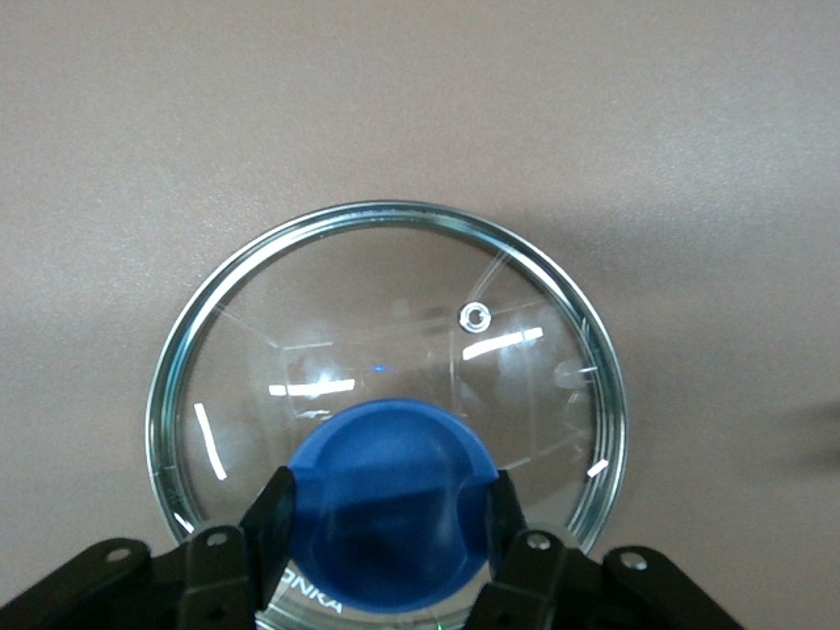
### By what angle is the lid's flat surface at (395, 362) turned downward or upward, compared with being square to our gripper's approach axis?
Downward by 2°.

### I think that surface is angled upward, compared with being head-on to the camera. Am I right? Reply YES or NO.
NO

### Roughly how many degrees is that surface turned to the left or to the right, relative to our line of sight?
0°.

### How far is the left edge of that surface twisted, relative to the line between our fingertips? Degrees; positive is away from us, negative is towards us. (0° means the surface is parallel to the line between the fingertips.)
-3

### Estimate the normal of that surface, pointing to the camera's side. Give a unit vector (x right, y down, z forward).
(0.04, 0.11, -0.99)

